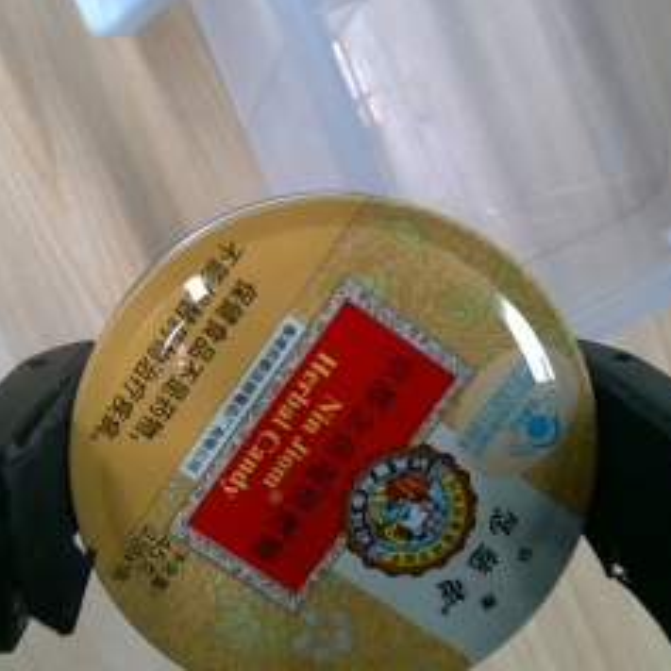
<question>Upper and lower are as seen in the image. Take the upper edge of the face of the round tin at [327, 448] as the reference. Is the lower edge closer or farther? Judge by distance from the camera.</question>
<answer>farther</answer>
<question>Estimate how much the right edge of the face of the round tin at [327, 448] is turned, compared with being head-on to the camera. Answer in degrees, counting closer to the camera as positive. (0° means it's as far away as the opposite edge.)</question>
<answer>-6</answer>
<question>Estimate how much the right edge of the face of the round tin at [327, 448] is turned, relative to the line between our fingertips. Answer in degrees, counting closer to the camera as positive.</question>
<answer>0</answer>
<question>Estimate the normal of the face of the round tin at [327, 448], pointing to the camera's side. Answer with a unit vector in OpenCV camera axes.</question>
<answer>(0.12, 0.10, -0.99)</answer>
